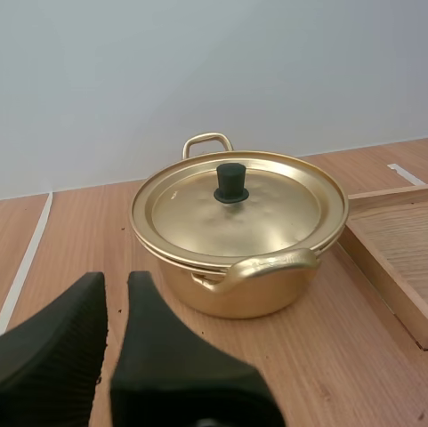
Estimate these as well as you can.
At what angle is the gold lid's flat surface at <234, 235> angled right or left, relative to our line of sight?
3 deg left.
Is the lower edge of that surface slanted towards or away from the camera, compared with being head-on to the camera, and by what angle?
53 deg towards the camera.
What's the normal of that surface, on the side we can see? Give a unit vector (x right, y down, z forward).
[-0.07, -0.83, -0.56]
